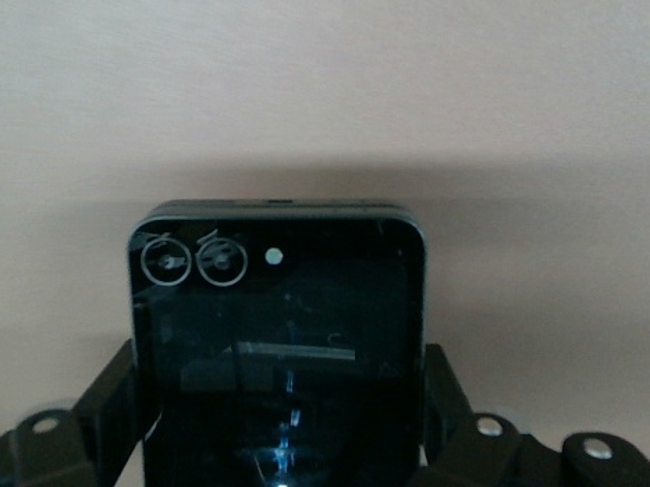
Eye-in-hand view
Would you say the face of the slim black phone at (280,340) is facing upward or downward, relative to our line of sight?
downward
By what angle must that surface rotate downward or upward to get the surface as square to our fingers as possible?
turn it 1 deg upward
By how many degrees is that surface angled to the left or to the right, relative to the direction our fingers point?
0 deg
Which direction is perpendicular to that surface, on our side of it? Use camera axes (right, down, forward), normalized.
(0.02, 0.25, -0.97)
